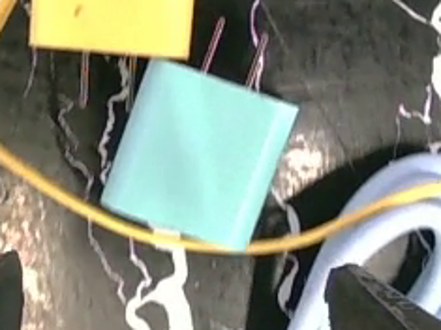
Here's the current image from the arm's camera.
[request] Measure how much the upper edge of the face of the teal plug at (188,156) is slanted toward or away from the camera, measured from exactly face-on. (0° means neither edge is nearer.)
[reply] 0 deg
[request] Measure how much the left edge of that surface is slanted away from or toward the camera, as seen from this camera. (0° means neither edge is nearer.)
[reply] toward by 1 deg
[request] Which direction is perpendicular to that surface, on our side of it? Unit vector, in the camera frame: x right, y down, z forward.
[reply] (0.06, 0.00, -1.00)
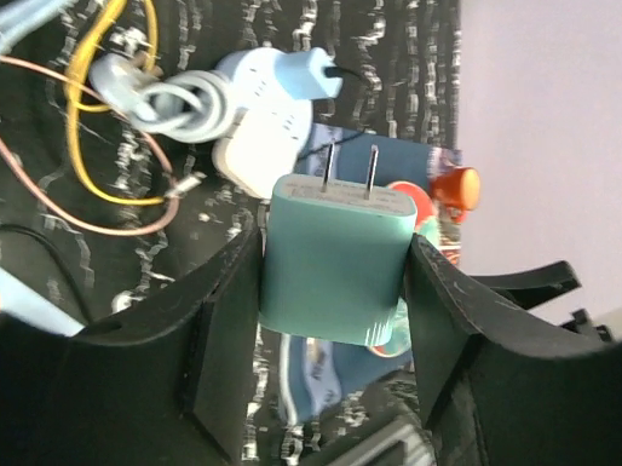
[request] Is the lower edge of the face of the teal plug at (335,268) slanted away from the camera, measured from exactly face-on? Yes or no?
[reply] yes
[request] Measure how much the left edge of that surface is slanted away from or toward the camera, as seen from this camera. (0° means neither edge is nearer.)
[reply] away by 3 deg
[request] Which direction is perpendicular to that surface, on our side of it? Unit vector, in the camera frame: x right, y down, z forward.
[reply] (-0.10, 0.36, -0.93)
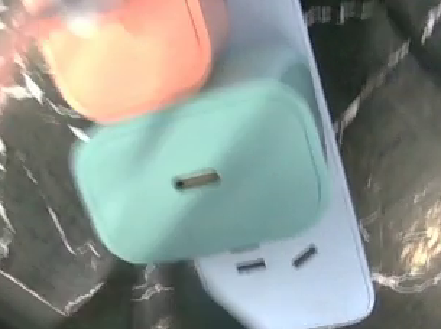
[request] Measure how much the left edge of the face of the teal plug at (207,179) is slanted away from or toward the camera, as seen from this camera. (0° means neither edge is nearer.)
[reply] away by 7 deg
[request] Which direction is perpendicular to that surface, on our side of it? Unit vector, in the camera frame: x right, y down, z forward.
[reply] (-0.08, 0.36, -0.93)
